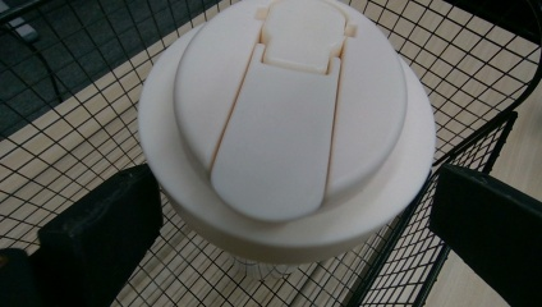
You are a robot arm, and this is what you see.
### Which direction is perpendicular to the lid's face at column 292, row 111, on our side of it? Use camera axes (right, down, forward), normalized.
[0.04, -0.44, -0.90]

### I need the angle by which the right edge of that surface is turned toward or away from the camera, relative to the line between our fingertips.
2° away from the camera

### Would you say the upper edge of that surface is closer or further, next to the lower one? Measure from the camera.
Further

